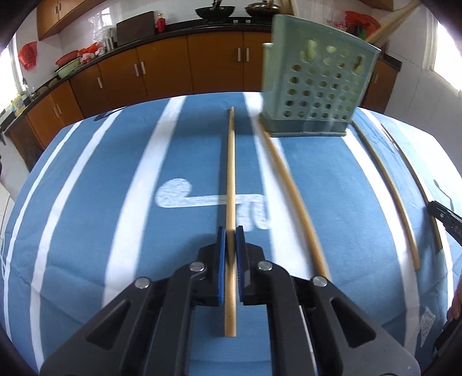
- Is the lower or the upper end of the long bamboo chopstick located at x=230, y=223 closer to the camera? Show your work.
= Ends: lower x=229, y=337; upper x=231, y=107
Axis, upper to lower (right, down, forward): x=-0.01, y=0.79, z=-0.61
Result: the lower end
